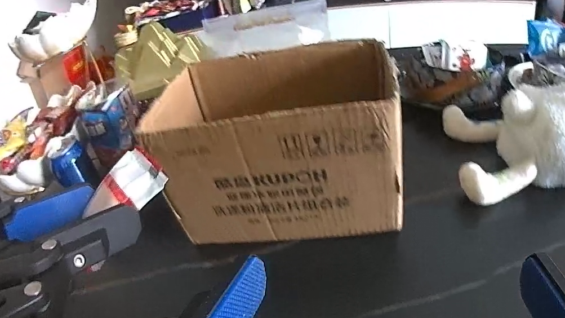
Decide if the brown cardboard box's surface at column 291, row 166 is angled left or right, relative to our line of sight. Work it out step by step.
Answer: Normal (right, down, forward): [-0.13, 0.64, -0.76]
Result: left
